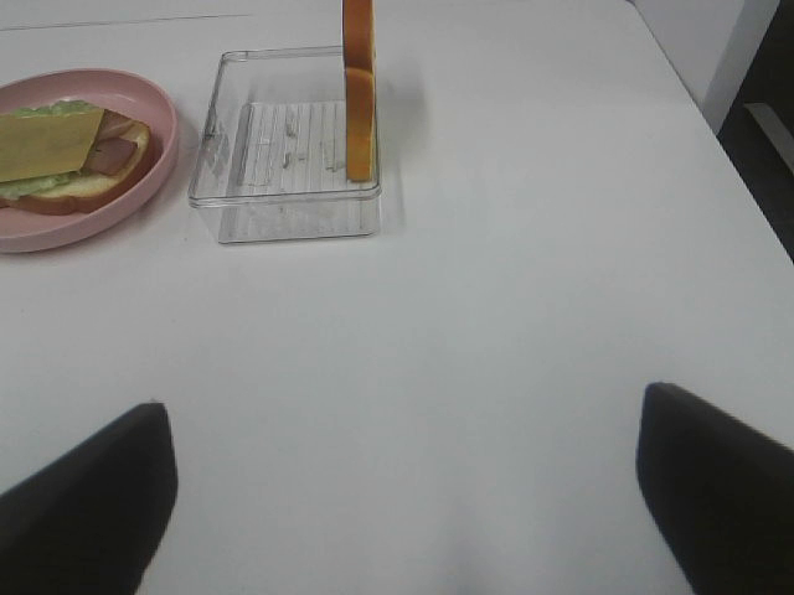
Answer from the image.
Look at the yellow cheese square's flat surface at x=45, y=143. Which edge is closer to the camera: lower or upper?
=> lower
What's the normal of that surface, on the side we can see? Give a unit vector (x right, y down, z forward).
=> x=-0.06, y=-0.60, z=-0.80
